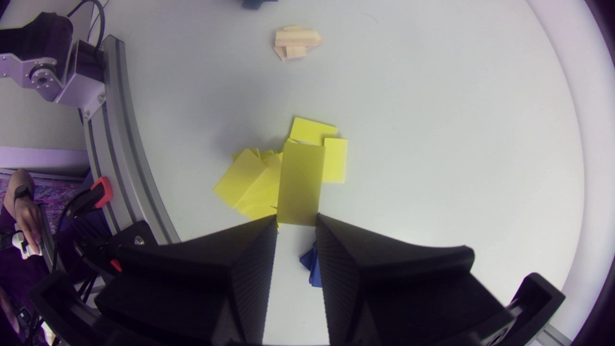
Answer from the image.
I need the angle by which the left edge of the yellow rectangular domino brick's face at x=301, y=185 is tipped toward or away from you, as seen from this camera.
0°

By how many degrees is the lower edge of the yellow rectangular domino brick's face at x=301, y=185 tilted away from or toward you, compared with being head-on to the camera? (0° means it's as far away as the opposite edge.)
Away by 7°

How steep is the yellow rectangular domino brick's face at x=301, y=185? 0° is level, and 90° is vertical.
3°

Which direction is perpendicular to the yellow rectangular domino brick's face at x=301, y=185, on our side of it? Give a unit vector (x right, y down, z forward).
[0.04, 0.06, -1.00]

